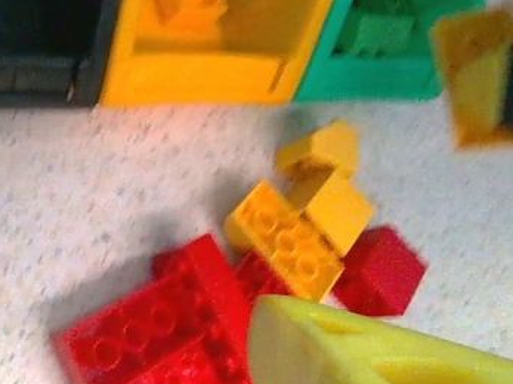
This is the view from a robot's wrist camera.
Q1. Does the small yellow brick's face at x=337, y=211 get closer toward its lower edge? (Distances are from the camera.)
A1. yes

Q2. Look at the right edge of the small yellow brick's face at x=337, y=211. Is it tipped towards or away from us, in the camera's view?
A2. away from us

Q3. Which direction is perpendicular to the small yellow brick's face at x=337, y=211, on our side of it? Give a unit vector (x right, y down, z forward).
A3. (0.55, -0.25, -0.79)

